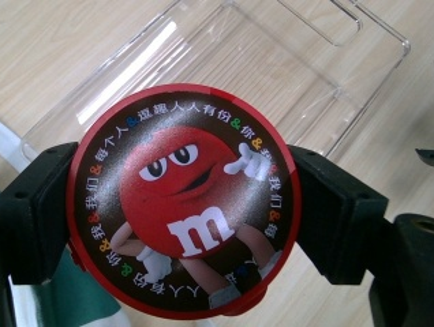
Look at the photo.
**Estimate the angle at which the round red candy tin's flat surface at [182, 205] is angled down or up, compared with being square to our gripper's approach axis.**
Up by 22°.

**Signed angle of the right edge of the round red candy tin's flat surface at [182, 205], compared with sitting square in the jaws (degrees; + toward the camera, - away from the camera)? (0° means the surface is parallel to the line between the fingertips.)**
0

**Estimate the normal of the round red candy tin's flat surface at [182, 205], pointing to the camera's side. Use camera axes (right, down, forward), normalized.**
(0.20, -0.08, -0.98)

